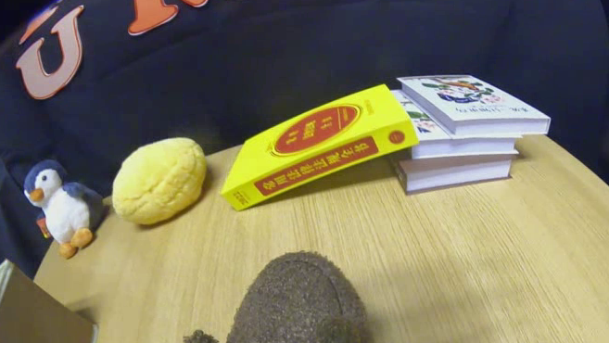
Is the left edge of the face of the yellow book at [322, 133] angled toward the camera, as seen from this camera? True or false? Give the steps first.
Normal (right, down, forward): (-0.49, -0.73, -0.47)
Result: false
